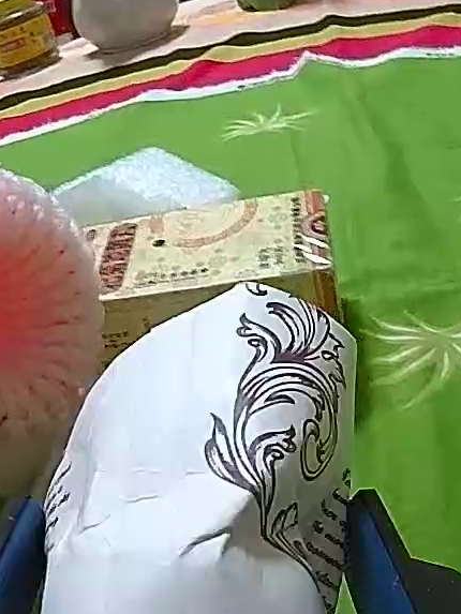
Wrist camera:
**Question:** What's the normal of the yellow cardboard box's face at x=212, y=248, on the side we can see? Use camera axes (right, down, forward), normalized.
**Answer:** [-0.22, -0.73, -0.64]

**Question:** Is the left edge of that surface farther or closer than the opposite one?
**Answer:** Farther

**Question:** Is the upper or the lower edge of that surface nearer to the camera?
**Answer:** Lower

